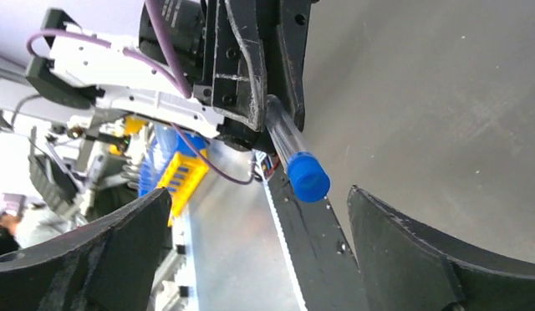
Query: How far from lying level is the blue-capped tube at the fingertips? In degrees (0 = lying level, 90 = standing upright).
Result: 13°
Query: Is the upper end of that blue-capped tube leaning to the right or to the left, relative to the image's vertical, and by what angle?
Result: 27° left
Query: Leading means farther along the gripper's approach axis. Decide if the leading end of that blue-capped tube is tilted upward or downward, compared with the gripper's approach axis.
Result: Down
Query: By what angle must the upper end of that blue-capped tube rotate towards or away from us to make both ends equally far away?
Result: Turn it 64° towards us
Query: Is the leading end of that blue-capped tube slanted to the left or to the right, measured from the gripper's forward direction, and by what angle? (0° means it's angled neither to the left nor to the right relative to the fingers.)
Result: 9° left
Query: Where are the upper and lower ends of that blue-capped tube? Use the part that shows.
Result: (266, 96) and (318, 200)
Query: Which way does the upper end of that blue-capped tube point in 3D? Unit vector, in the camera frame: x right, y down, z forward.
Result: (-0.15, -0.45, 0.88)
